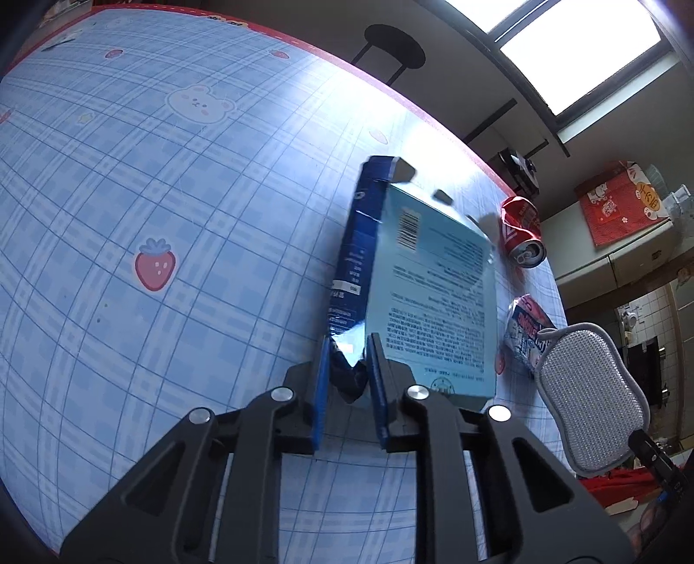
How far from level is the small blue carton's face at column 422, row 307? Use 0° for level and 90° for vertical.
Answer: 7 degrees
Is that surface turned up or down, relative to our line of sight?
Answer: up
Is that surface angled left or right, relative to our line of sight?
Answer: right
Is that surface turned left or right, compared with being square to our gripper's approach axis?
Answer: right
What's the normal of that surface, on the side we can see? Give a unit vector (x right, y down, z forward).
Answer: [0.38, -0.36, -0.85]
